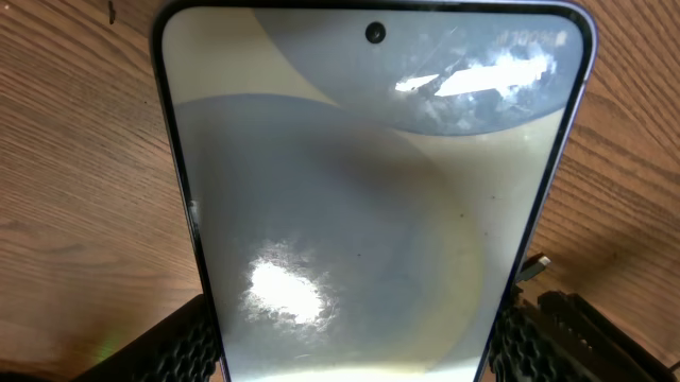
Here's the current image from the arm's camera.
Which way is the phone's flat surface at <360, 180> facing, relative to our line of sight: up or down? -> Down
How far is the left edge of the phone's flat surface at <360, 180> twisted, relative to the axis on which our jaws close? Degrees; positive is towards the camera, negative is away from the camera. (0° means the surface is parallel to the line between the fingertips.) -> -1
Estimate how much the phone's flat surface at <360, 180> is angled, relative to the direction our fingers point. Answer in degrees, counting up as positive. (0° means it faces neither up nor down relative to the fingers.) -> -3
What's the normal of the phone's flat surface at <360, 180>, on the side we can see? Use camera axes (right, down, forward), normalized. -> (-0.02, 0.49, -0.87)
